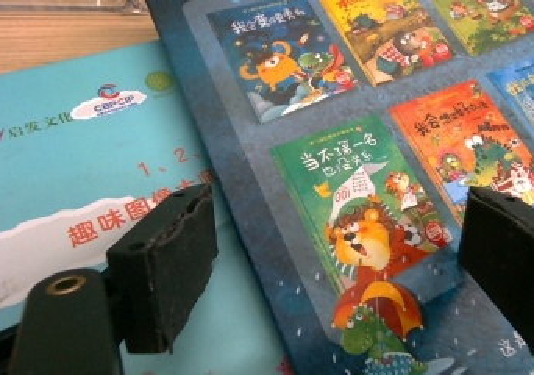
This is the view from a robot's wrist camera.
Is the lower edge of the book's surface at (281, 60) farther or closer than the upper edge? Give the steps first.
Normal (right, down, forward): (-0.03, -0.40, -0.92)
Result: closer
